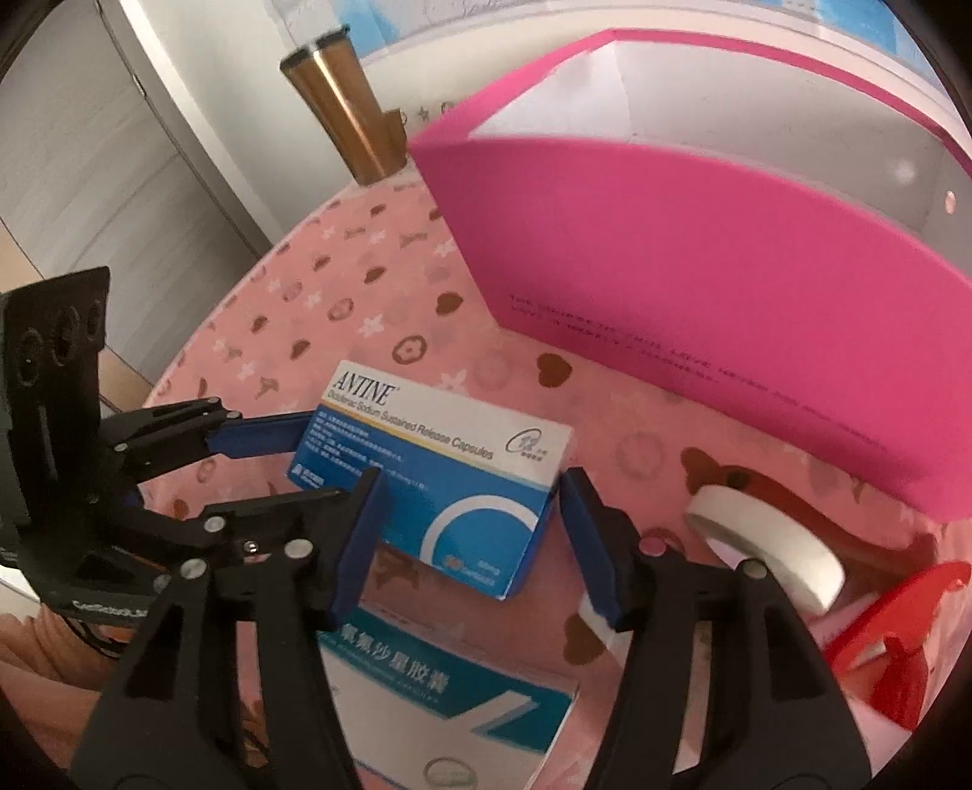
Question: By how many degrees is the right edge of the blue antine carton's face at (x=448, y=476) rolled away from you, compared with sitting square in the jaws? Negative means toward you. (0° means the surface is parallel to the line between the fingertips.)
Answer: -21

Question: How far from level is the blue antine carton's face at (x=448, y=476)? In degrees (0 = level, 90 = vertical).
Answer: 12°

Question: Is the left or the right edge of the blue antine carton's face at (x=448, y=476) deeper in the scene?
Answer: left

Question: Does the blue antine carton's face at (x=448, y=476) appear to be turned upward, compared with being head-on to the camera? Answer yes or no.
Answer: yes

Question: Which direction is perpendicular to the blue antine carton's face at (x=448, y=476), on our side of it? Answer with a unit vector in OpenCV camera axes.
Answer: (-0.32, -0.33, -0.89)

